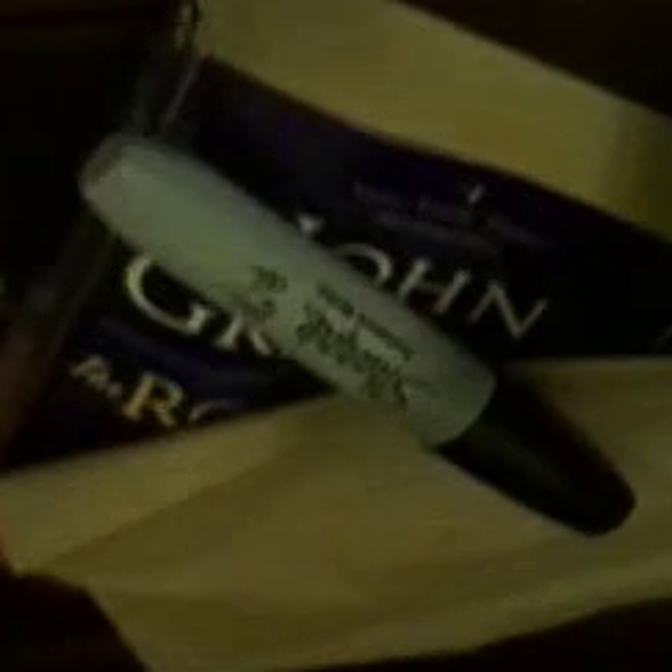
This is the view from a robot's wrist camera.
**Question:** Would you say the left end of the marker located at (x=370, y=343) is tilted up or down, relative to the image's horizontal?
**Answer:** Up.

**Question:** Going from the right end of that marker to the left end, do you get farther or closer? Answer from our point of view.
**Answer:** Closer.

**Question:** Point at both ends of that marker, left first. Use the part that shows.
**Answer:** (x=93, y=153) and (x=624, y=517)

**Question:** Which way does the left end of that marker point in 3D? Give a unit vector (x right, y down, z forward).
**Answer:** (-0.72, -0.50, -0.49)

